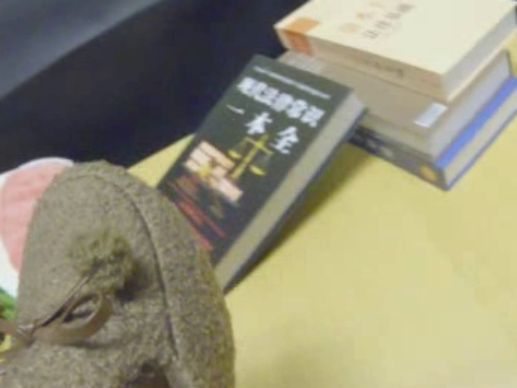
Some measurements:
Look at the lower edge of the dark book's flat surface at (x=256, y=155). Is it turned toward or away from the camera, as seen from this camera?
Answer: toward
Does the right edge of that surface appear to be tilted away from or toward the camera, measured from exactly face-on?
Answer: toward
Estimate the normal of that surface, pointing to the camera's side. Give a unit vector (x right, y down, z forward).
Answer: x=-0.57, y=-0.37, z=-0.74
